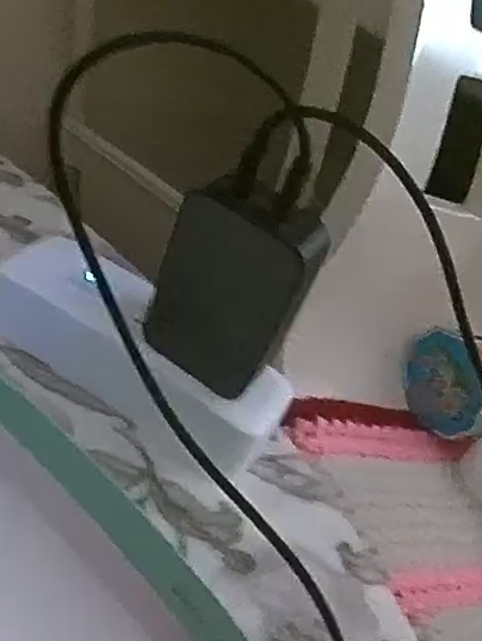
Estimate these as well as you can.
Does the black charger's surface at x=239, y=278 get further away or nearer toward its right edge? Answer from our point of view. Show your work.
Normal (right, down, forward): (-0.31, 0.39, -0.87)
Result: nearer
